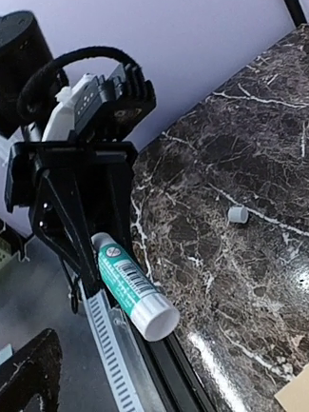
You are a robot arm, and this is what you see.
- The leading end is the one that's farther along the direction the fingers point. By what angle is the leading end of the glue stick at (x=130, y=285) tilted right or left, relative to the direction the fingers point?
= 35° left
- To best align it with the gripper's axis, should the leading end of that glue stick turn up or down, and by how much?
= Turn it 7° down
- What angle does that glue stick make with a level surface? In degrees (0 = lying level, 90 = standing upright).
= 7°
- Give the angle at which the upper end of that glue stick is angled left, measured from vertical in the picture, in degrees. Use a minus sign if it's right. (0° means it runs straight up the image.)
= 35
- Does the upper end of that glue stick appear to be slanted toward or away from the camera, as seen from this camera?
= Away
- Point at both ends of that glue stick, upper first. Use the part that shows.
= (x=96, y=234) and (x=167, y=335)
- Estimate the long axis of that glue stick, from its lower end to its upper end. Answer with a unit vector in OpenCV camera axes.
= (-0.49, -0.49, 0.72)
